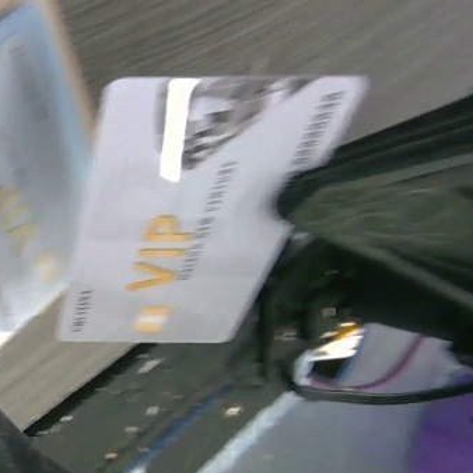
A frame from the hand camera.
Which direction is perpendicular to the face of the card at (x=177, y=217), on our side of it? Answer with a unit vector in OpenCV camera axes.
(0.35, 0.56, -0.75)
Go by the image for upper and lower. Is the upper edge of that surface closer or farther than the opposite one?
closer
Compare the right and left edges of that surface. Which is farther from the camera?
right
